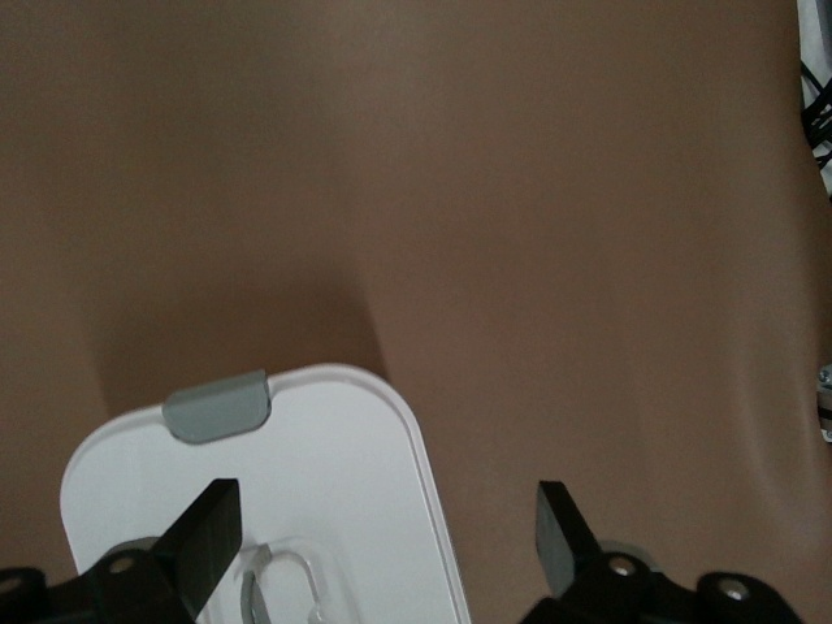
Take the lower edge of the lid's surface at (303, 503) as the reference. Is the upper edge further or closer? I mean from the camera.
Closer
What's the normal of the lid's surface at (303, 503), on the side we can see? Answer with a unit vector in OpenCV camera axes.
[0.06, 0.09, -0.99]
